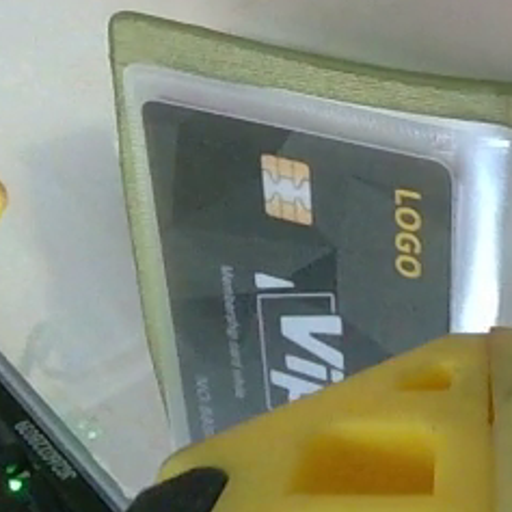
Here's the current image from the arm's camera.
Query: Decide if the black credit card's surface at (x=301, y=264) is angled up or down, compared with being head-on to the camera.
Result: down
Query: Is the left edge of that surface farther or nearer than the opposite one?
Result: farther
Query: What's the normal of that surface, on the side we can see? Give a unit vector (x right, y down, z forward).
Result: x=-0.57, y=0.49, z=-0.66
